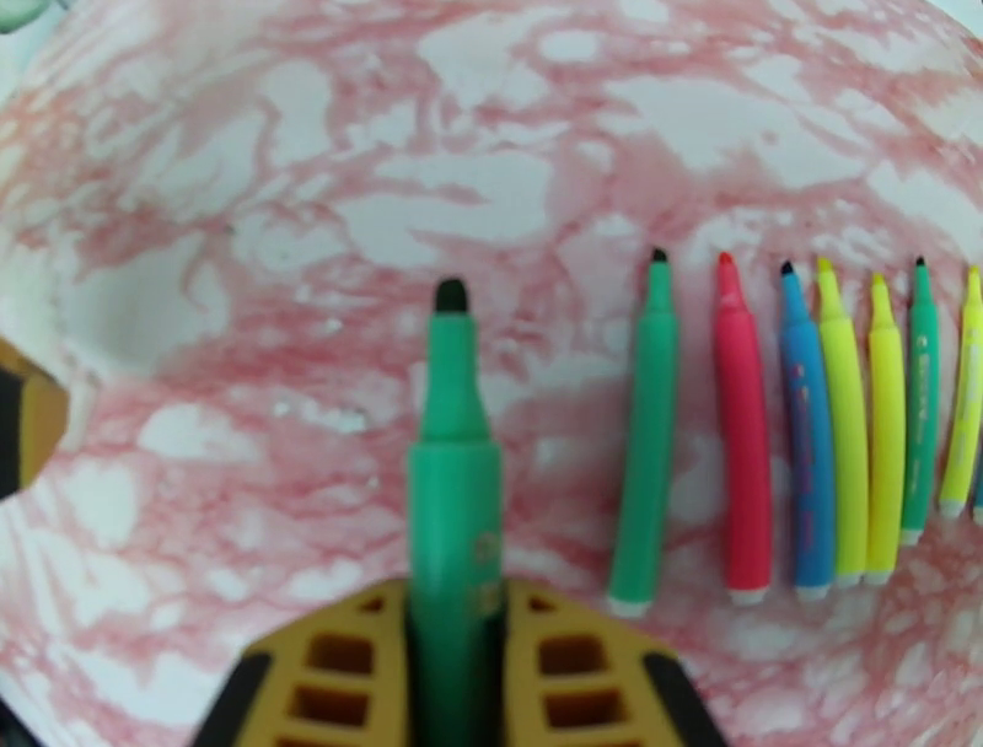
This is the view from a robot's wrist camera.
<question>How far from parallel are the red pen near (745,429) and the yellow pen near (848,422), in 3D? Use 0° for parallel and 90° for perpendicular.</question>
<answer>1°.</answer>
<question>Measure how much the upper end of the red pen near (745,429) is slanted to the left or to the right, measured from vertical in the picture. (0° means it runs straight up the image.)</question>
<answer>4° to the left.</answer>
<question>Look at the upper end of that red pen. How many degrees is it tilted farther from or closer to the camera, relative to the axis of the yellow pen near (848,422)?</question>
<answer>1° closer to the camera.</answer>
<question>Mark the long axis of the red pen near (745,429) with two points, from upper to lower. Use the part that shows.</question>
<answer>(721,253) and (745,604)</answer>
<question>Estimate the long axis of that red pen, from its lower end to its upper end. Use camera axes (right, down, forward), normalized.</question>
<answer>(-0.02, -0.98, 0.22)</answer>
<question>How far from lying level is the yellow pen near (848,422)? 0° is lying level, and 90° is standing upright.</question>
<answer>1°.</answer>
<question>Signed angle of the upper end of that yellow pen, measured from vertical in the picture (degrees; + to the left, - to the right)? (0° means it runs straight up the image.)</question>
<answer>5</answer>
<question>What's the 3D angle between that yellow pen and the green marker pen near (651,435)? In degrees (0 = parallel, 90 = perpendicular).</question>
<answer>7°.</answer>
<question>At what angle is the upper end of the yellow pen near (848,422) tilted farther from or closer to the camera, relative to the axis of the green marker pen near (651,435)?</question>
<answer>4° closer to the camera.</answer>
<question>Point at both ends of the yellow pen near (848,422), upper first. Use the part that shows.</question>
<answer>(822,259) and (848,585)</answer>
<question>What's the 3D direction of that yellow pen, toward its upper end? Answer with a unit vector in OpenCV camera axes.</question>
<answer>(0.00, -0.97, 0.23)</answer>
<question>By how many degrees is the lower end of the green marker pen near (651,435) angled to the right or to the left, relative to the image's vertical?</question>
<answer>5° to the left.</answer>
